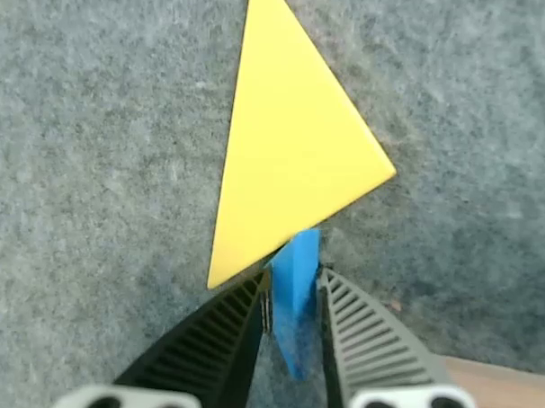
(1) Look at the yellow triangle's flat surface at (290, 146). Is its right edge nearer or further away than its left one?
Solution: nearer
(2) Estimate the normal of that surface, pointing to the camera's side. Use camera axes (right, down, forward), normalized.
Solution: x=-0.32, y=0.16, z=-0.93
